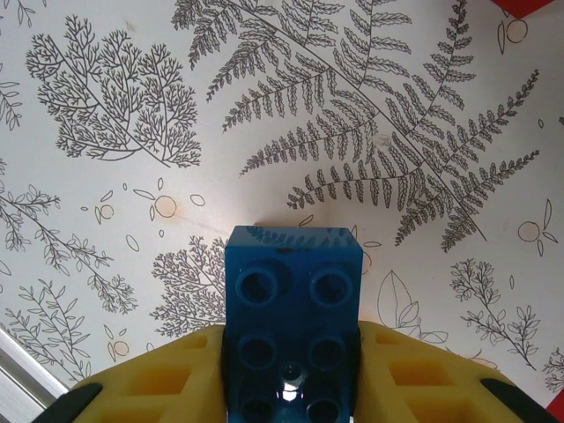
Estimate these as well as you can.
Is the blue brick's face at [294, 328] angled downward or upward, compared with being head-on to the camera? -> downward
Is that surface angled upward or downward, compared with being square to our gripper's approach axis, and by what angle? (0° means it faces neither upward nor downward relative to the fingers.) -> upward by 20 degrees
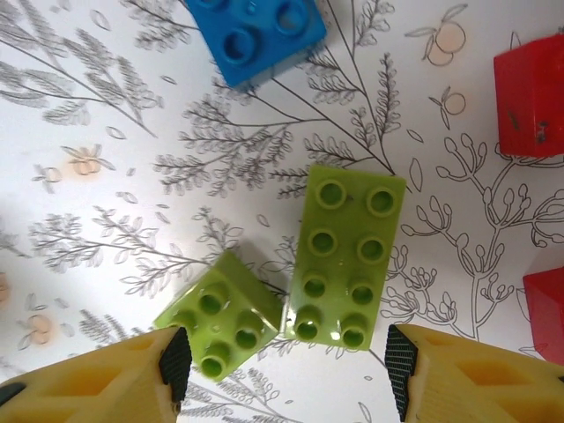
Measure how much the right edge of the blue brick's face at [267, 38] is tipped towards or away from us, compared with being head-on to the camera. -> towards us by 8 degrees
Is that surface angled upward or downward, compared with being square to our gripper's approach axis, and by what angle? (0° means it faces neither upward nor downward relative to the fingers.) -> upward by 11 degrees
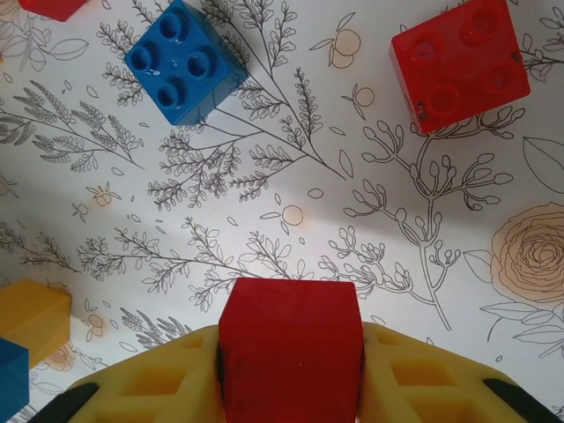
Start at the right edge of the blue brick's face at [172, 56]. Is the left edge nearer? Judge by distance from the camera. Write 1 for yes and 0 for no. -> 0
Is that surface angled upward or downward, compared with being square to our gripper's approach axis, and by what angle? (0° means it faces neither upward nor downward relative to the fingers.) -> upward by 10 degrees
